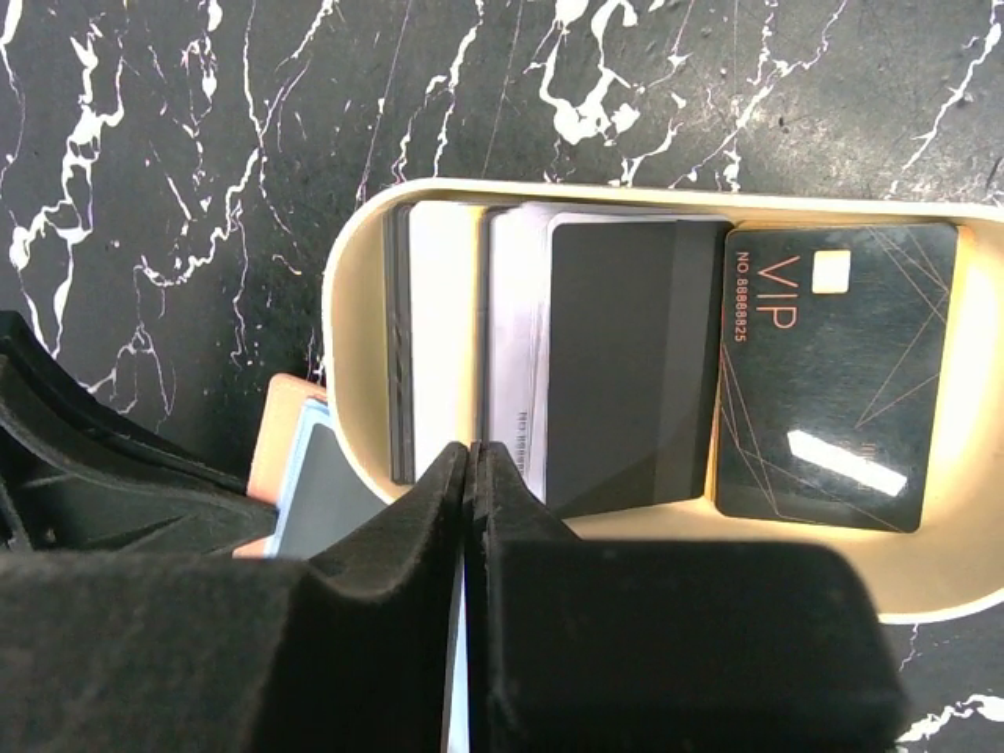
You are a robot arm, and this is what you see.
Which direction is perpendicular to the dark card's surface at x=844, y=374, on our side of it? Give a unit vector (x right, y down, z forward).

[-0.37, 0.27, -0.89]

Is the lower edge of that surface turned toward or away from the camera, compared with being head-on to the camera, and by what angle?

Away by 16°.

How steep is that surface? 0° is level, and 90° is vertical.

3°.

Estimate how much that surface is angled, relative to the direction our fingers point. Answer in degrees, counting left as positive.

27

